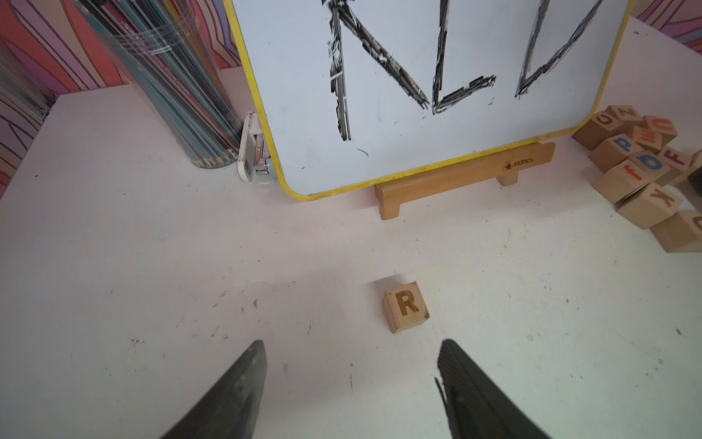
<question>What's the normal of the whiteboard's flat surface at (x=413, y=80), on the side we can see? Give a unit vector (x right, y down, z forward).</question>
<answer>x=0.25, y=0.51, z=-0.82</answer>
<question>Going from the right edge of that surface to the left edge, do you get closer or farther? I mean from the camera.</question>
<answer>closer</answer>
